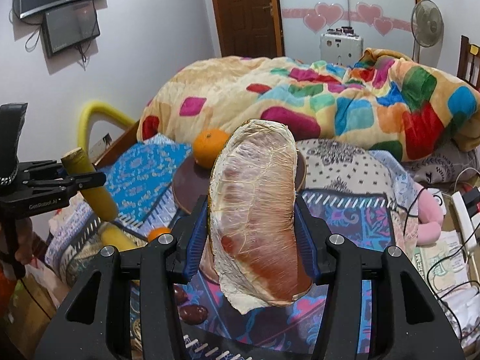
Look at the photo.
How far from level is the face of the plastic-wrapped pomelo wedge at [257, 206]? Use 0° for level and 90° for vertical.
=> 35 degrees
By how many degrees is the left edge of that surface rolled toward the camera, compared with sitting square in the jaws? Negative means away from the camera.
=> 1
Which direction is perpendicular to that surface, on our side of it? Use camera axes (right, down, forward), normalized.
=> x=-0.01, y=-0.25, z=-0.97
